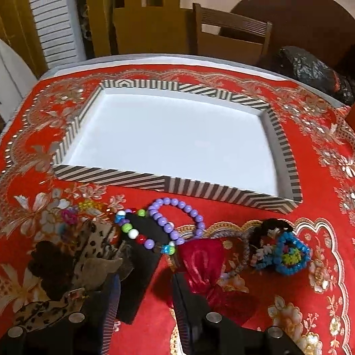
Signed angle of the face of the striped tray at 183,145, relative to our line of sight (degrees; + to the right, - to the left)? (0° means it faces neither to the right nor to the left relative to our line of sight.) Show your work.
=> Normal (right, down, forward): x=0.11, y=-0.59, z=-0.80
Result: 10
